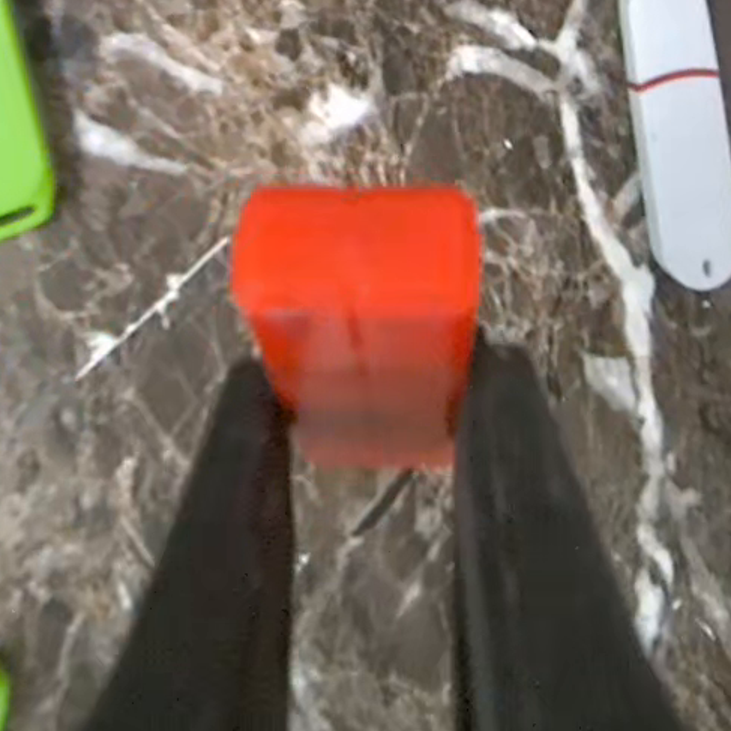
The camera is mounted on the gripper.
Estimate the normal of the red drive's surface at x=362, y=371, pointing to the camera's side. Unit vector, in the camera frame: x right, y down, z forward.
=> x=-0.03, y=0.95, z=-0.32
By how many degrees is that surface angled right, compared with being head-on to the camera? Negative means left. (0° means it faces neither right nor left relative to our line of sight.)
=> -6
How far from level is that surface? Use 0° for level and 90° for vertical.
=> 52°
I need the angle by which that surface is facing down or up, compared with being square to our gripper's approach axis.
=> 19° down
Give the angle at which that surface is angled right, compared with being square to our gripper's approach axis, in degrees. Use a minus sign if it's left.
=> -1
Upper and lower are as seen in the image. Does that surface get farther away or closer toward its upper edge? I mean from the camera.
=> closer
